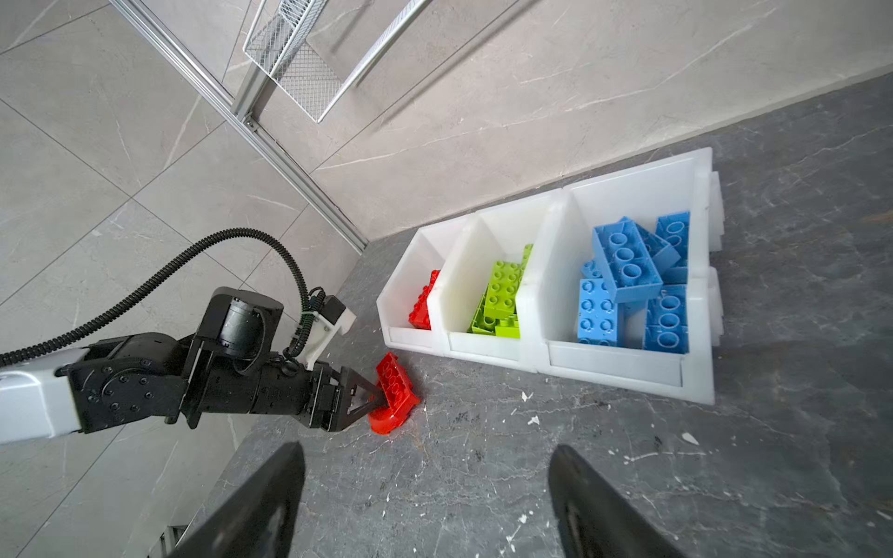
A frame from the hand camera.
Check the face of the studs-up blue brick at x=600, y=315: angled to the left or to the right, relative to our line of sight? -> Left.
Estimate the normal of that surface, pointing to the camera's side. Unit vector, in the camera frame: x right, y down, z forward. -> x=-0.66, y=-0.20, z=-0.73
